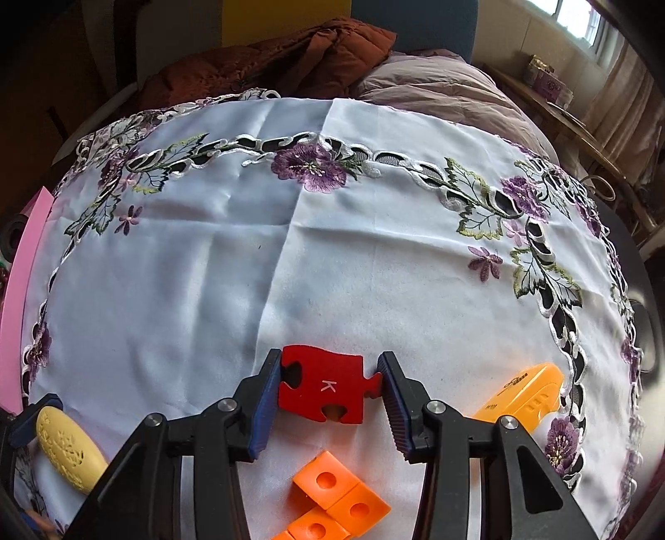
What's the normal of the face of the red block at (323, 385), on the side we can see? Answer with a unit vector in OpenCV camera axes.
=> (-0.01, -0.53, -0.85)
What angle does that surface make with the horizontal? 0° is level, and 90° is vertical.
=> 5°
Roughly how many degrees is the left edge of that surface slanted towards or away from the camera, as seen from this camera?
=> Away by 3°
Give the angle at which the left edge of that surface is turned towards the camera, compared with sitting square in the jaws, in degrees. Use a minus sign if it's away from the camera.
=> -1
